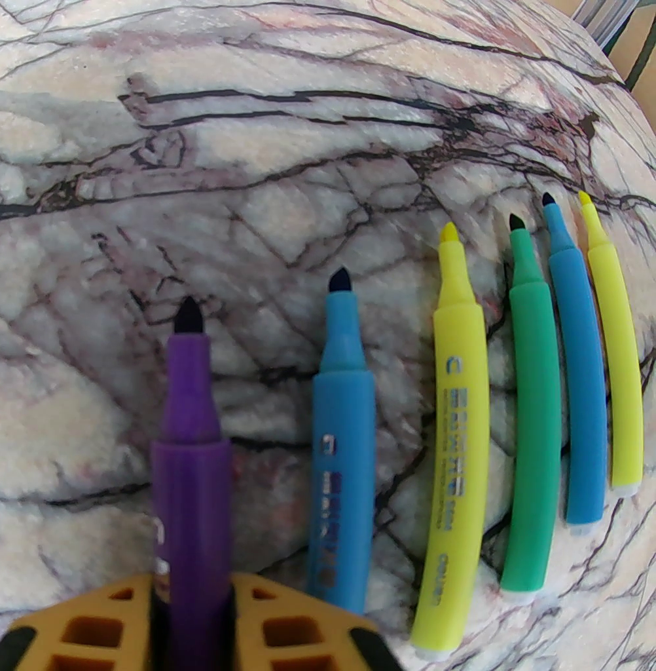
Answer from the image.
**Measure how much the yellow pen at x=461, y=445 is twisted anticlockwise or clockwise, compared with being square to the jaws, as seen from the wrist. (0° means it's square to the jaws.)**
clockwise by 6°

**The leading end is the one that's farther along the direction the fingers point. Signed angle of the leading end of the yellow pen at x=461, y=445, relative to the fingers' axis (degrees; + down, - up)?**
-49

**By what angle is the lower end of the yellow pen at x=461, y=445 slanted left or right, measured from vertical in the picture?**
left by 2°

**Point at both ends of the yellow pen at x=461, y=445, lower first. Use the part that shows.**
x=428, y=660 and x=444, y=224

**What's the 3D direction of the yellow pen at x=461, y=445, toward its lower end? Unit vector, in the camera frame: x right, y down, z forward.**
[0.01, 0.97, -0.25]

